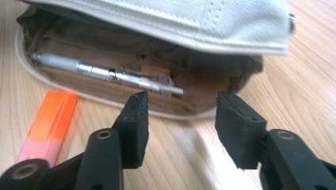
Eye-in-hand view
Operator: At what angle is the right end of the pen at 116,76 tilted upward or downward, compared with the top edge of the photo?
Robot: 14° downward
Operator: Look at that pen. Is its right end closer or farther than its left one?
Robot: closer
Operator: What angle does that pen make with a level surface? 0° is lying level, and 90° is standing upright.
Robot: 1°
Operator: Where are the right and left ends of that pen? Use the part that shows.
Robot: 183,92 and 31,54
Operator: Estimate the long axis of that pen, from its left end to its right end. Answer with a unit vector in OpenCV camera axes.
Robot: x=0.96, y=0.25, z=-0.12
